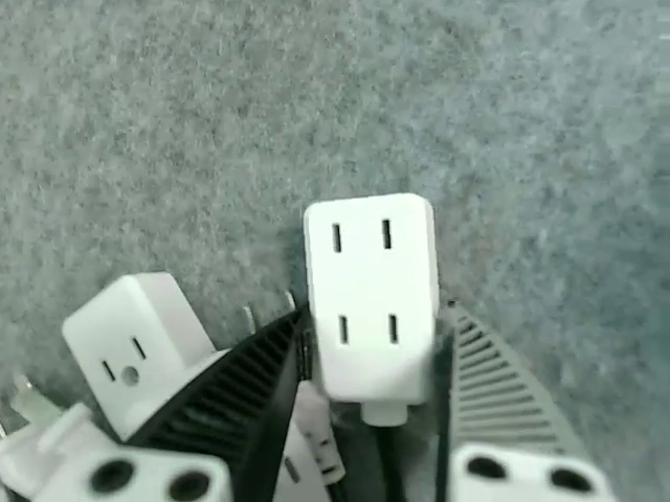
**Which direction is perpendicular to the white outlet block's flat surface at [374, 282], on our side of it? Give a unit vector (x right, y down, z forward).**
(-0.27, 0.10, -0.96)

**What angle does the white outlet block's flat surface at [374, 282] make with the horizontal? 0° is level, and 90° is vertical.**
5 degrees

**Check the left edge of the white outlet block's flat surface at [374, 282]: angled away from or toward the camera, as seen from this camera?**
Away

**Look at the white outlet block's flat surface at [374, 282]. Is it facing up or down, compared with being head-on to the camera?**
Down

